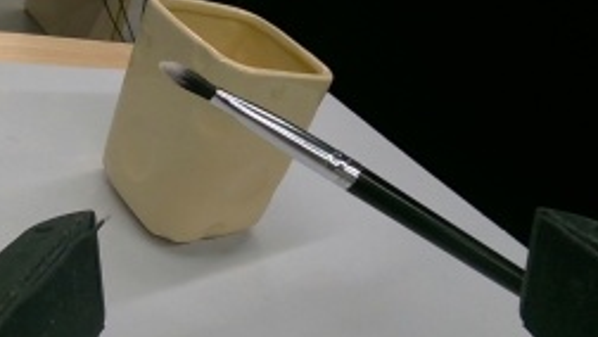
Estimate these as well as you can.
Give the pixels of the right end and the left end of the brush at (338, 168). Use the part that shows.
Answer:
(524, 284) and (164, 61)
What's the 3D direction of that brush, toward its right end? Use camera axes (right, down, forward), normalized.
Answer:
[0.82, 0.49, 0.30]
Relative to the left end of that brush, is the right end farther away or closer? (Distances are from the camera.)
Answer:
farther away
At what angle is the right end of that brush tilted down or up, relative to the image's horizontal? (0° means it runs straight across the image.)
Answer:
32° down
